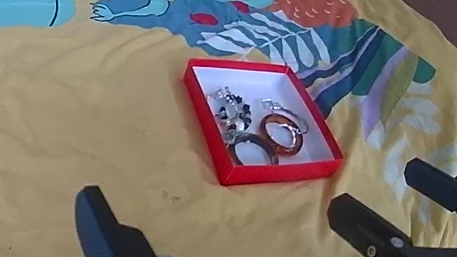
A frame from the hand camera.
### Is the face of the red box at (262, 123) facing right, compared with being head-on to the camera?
Yep

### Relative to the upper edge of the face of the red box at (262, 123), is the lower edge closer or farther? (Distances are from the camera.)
Closer

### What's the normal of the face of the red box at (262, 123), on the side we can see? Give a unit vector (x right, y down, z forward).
[0.35, -0.71, -0.61]

